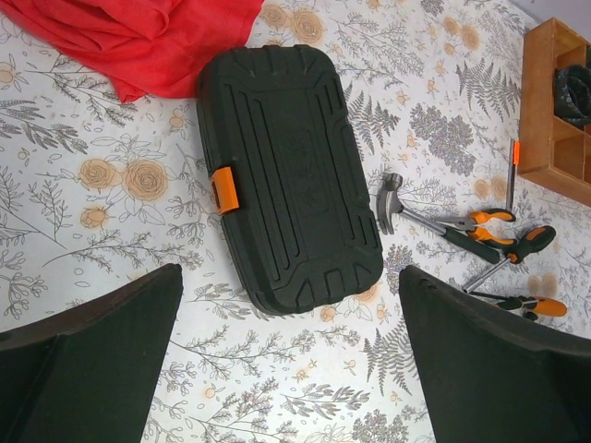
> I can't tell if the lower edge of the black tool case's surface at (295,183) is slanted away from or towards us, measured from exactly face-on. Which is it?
Towards
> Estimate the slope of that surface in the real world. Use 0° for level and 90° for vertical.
0°
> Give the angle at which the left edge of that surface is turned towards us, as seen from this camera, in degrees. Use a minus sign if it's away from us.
25
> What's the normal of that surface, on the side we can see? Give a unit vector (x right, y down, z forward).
[0.41, -0.11, -0.90]
